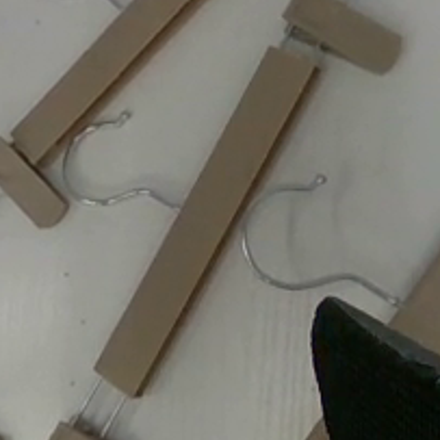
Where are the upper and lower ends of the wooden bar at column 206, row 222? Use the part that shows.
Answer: column 300, row 54 and column 113, row 386
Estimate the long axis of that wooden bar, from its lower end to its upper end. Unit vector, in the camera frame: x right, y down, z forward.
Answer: [0.49, -0.87, -0.04]
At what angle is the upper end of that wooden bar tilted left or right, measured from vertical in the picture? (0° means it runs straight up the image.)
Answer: 29° right.
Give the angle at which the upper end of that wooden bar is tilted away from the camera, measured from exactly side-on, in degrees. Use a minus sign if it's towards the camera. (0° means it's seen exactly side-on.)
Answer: -3
